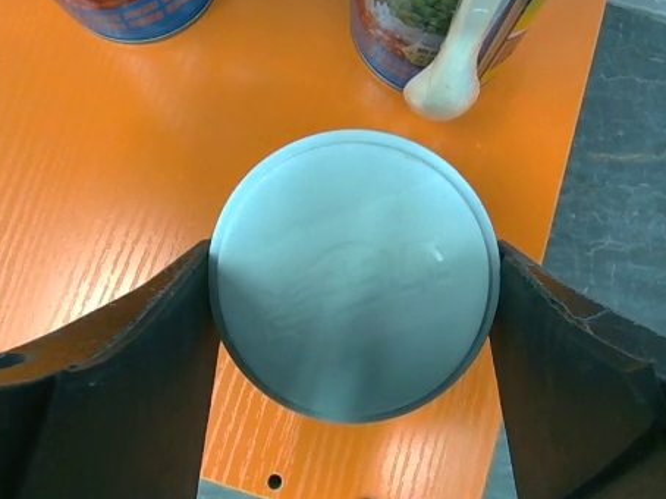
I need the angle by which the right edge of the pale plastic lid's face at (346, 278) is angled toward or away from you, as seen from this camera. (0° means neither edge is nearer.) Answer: 0°
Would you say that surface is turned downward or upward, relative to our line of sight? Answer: down
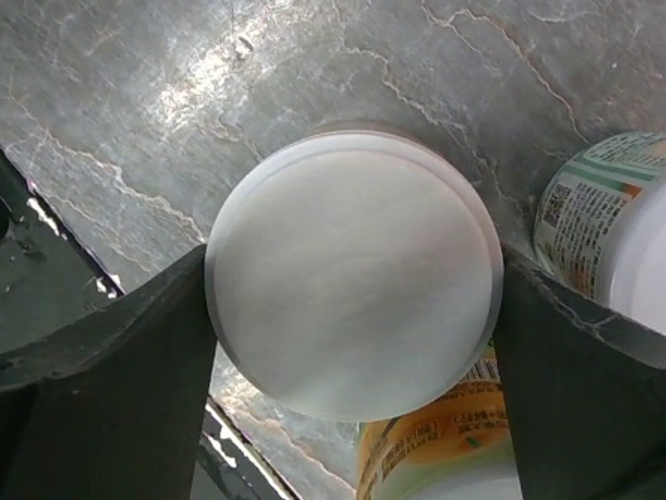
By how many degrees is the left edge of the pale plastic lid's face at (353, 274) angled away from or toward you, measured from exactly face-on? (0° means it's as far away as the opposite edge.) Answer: 2° away
